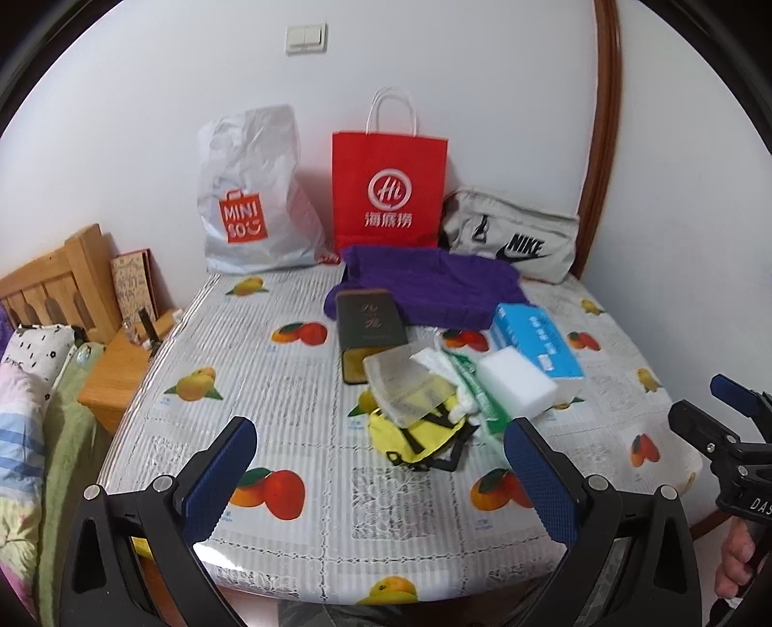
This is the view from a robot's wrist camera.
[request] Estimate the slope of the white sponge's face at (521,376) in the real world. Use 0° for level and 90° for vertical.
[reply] 12°.
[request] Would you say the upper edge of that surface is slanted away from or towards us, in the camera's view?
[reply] Away from us.
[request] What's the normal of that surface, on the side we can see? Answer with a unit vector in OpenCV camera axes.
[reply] [-0.11, -0.85, -0.51]
